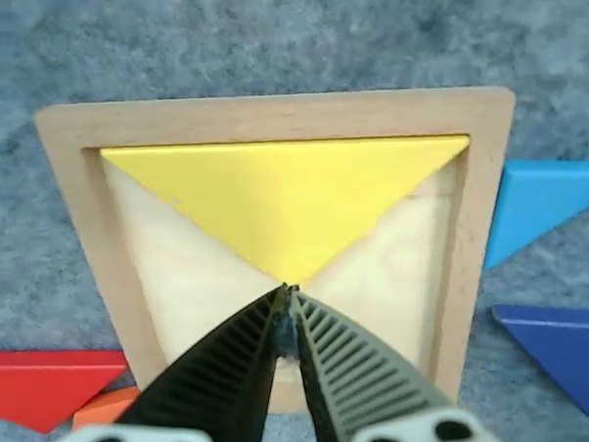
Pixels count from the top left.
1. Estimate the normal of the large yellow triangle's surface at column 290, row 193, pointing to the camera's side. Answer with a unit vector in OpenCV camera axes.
x=-0.08, y=0.50, z=-0.86
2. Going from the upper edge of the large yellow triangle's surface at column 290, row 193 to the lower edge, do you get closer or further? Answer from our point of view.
Further.
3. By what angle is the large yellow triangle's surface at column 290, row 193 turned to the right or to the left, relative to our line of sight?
6° left.
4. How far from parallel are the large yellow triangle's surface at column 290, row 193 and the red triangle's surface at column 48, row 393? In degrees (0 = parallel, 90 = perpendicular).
3°.
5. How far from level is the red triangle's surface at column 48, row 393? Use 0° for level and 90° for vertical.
3°.
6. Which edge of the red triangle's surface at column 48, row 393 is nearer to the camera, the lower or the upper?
Upper.
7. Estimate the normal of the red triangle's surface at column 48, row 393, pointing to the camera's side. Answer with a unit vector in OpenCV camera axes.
x=-0.05, y=0.54, z=-0.84
